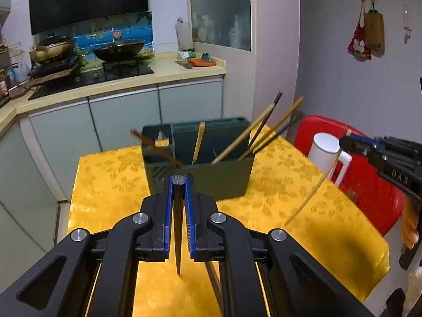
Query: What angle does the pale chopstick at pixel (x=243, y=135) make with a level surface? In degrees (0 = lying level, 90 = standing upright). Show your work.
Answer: Ends: left (x=212, y=165); right (x=273, y=104)
Axis, right to left (right, down, forward): (-0.63, 0.59, 0.51)
Up: (0.04, -0.78, -0.62)
Result: 54 degrees
